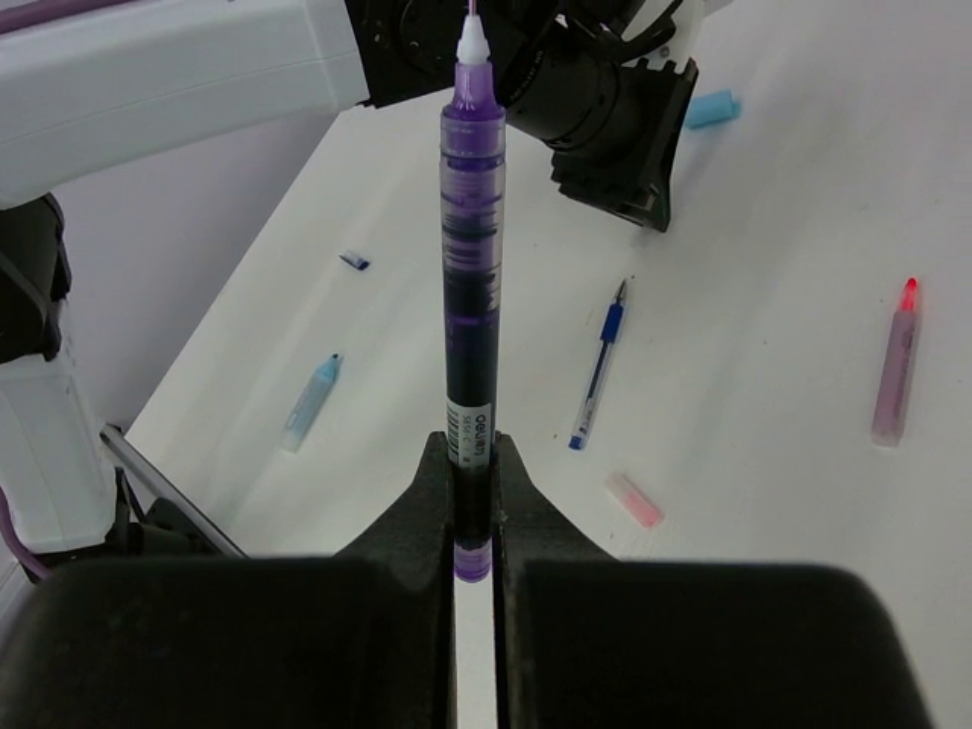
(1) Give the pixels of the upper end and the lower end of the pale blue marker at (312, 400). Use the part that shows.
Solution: (337, 353) and (285, 449)
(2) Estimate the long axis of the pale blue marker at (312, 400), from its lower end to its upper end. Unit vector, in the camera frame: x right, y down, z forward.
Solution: [0.43, -0.88, 0.21]
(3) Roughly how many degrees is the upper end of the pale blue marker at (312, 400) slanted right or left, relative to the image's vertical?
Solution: 29° right
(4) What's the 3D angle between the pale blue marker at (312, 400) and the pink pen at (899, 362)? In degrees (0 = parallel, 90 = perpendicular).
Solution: 7°
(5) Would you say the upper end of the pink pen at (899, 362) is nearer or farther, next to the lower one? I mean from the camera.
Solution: farther
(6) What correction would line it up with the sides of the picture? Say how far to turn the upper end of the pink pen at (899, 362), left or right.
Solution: turn it 10° left
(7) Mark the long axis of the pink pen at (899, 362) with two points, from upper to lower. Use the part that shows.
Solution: (913, 277) and (884, 445)
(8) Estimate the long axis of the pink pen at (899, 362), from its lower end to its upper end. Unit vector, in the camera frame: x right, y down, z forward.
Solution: [0.36, -0.89, 0.29]
